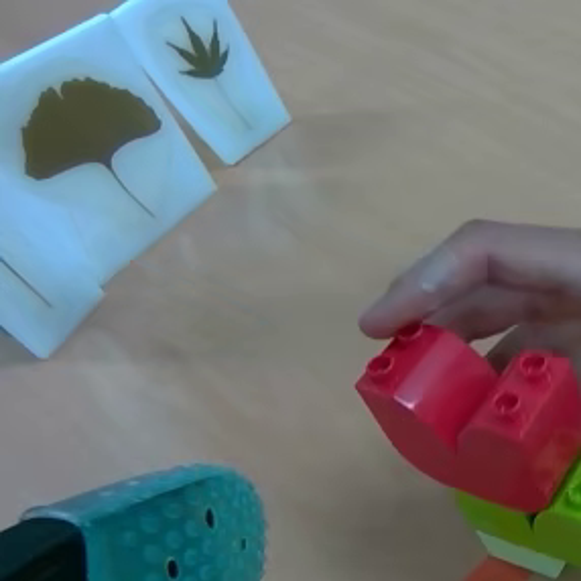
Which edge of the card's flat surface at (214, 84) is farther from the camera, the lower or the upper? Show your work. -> Normal (right, down, forward): [0.60, 0.33, -0.73]
Result: lower
